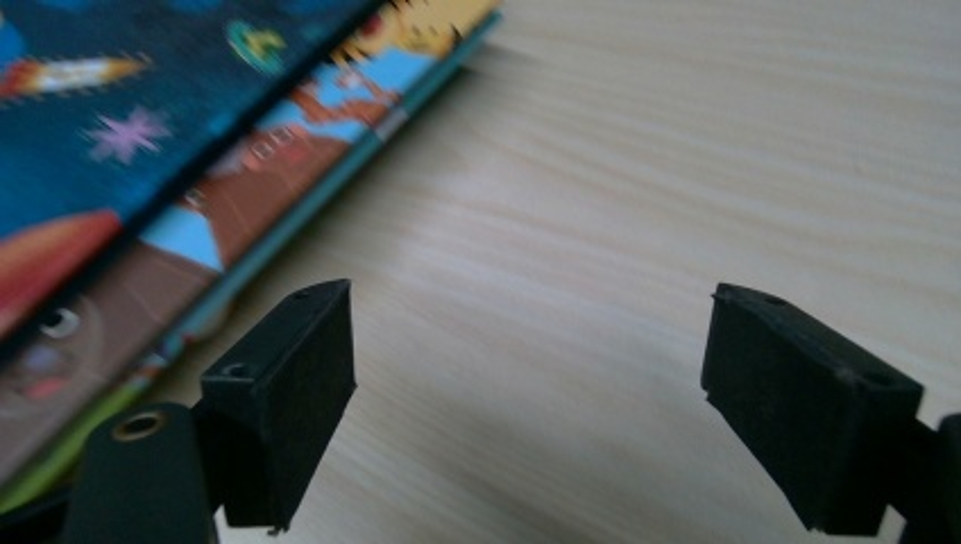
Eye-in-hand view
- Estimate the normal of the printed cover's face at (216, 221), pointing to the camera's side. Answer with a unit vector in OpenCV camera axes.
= (-0.02, -0.51, -0.86)
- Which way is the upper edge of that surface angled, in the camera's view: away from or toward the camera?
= Away from the camera
